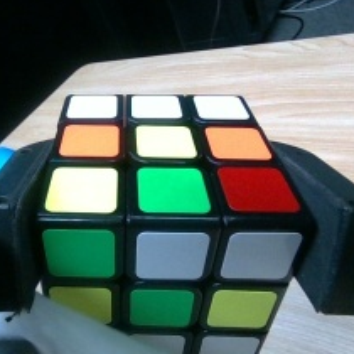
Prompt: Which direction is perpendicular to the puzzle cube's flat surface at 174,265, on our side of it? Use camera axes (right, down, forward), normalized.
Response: (0.14, 0.55, -0.82)

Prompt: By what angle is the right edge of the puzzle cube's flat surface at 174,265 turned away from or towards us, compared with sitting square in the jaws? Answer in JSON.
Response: {"direction": "away", "degrees": 1}

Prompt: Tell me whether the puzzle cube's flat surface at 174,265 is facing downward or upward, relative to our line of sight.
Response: down

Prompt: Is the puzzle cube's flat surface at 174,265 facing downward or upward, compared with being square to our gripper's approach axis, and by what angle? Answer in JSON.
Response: {"direction": "down", "degrees": 12}

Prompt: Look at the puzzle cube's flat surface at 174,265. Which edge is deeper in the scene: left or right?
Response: the right edge

